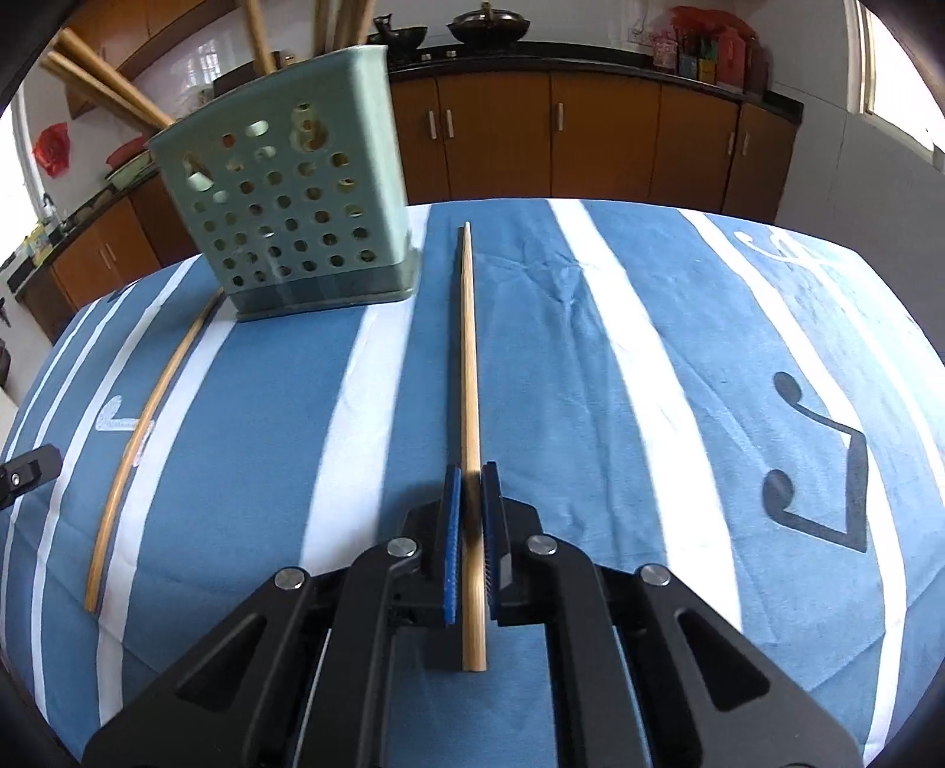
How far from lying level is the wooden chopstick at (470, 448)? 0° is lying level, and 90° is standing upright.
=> 1 degree.
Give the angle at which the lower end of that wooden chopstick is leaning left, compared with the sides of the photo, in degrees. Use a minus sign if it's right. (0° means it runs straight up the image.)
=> -1
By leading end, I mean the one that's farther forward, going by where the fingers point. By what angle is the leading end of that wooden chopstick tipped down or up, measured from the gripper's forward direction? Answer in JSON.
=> {"direction": "up", "degrees": 36}
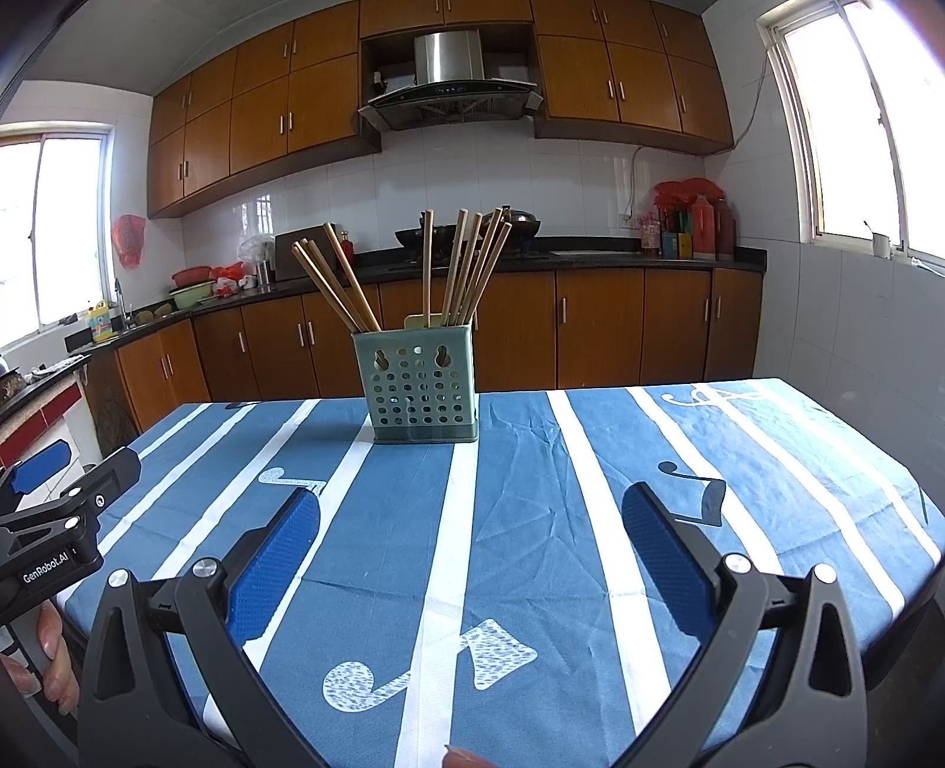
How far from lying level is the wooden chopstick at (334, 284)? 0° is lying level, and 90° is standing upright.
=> 63 degrees.
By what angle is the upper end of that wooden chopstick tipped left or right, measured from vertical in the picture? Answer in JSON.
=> {"direction": "left", "degrees": 33}
